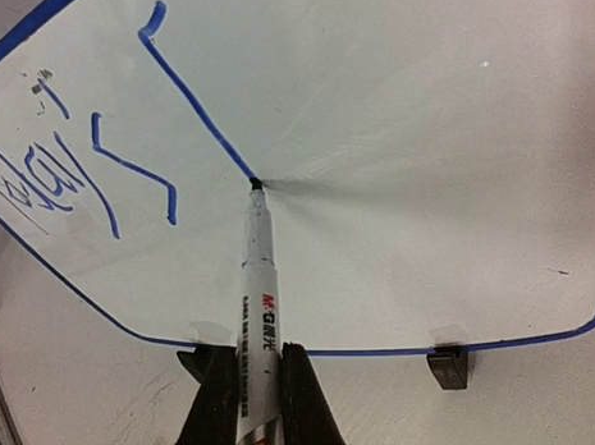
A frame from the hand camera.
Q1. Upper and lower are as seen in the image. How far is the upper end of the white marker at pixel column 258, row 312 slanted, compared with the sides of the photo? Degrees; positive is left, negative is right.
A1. 0

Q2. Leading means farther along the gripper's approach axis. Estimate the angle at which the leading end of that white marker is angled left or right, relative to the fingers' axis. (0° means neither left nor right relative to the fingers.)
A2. 0°

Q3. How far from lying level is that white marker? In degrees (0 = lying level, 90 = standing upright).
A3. 20°

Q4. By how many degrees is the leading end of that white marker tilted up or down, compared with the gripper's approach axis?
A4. 2° up

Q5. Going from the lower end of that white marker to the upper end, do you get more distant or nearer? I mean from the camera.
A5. More distant

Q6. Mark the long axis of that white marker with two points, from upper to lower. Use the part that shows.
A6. column 257, row 179 and column 259, row 444

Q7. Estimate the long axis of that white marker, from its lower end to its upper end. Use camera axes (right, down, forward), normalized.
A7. x=-0.08, y=-0.64, z=0.77

